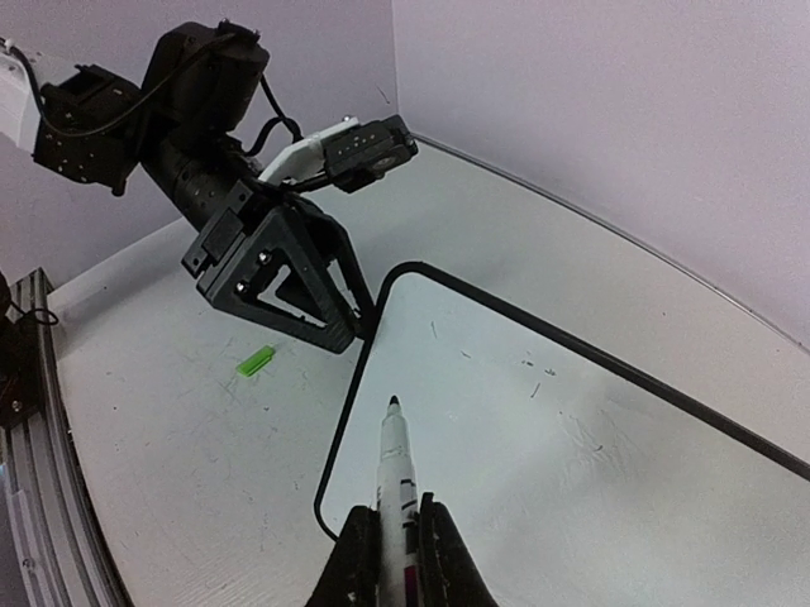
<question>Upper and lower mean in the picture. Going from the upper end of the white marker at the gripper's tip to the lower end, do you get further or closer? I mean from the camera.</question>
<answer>Closer</answer>
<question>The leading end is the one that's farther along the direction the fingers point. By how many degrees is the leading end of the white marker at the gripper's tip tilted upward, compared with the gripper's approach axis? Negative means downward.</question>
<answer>-7</answer>
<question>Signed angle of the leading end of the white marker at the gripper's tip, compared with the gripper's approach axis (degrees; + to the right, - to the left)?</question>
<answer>-1</answer>
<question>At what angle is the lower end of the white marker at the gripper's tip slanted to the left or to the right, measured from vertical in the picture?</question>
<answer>To the right by 1°</answer>
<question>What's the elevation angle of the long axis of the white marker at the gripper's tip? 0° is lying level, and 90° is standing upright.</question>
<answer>26°</answer>
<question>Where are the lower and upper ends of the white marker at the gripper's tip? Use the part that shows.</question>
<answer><400, 606> and <395, 397></answer>
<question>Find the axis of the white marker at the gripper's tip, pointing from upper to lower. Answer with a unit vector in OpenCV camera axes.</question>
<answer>(0.03, 0.33, -0.94)</answer>
